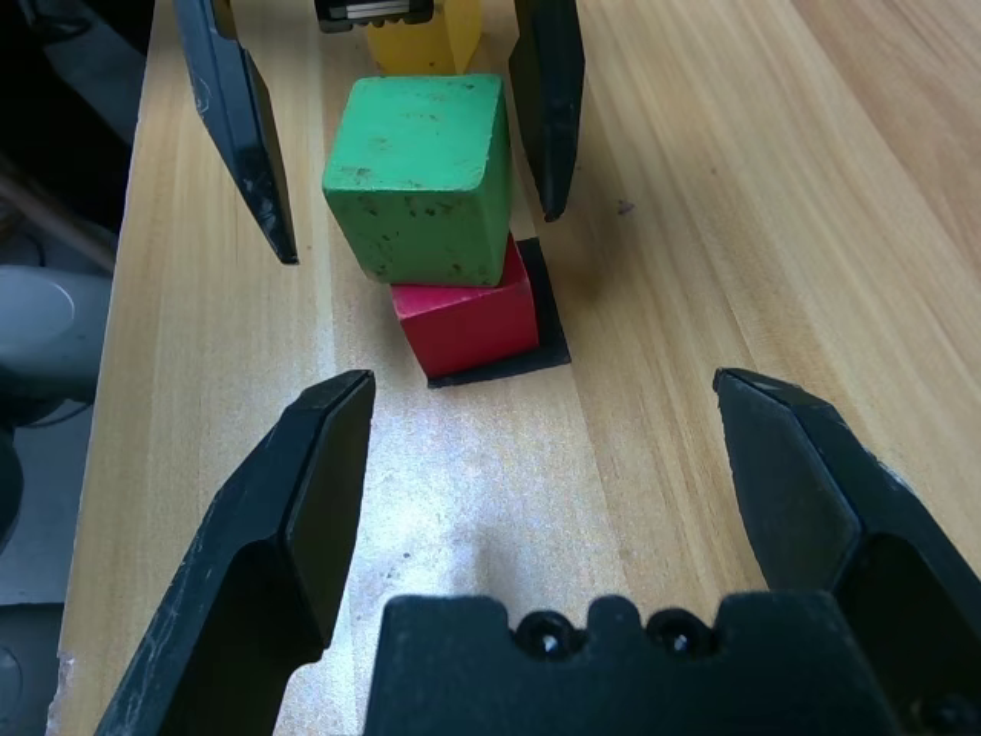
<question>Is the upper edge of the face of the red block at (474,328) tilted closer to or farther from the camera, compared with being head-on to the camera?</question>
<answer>Closer to the camera.</answer>
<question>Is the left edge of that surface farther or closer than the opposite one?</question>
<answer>Closer.</answer>
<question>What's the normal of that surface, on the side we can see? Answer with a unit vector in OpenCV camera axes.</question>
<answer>[0.28, 0.83, -0.48]</answer>
